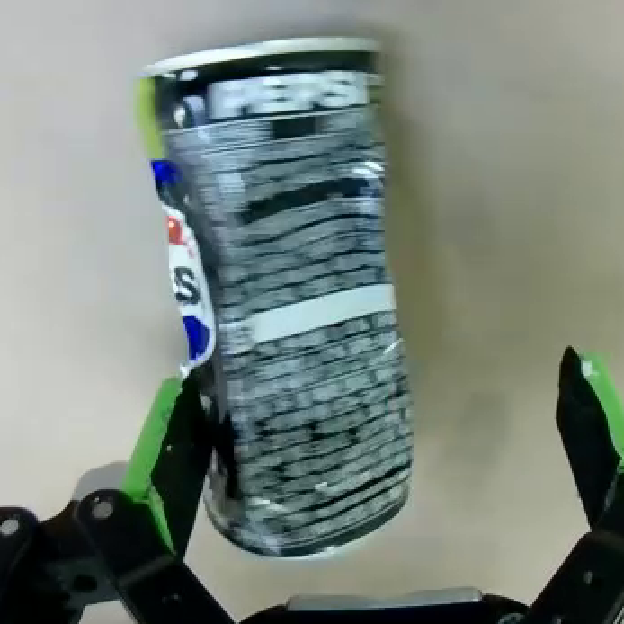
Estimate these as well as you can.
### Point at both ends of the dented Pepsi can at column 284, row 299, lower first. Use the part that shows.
column 334, row 551 and column 242, row 44

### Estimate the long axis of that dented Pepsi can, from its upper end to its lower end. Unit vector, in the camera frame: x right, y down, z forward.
[0.17, 0.96, 0.22]

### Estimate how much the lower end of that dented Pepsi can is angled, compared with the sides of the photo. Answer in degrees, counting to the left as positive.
-10

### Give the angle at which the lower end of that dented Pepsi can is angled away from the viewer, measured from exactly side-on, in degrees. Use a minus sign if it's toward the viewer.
13

